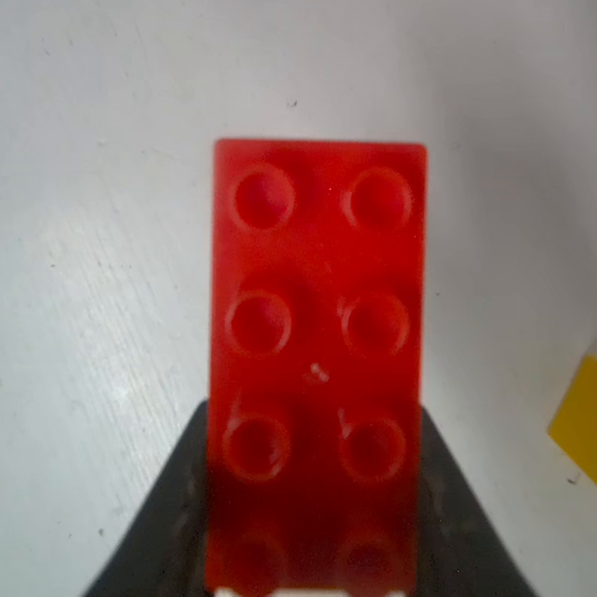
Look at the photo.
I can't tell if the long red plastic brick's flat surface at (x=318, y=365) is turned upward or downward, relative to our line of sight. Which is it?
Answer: down
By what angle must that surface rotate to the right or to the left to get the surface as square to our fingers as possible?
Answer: 0°
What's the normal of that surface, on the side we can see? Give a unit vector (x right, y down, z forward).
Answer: (-0.01, 0.26, -0.96)
